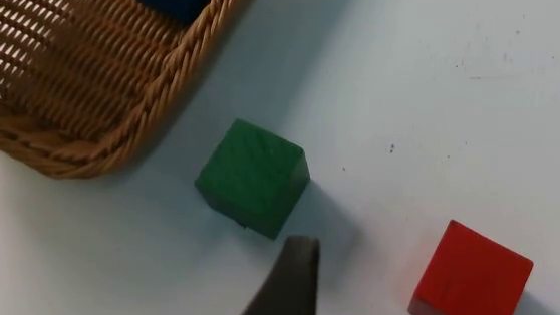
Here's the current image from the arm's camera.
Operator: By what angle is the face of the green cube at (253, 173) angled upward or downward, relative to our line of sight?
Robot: 21° upward
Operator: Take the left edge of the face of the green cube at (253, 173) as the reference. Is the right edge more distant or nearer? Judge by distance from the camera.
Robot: nearer
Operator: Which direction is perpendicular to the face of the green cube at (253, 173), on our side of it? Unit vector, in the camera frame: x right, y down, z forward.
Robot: (-0.11, -0.38, -0.92)
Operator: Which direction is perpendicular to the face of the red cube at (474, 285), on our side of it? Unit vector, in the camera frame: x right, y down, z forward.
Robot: (-0.10, -0.40, -0.91)
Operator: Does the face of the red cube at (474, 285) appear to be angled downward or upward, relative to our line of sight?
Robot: upward
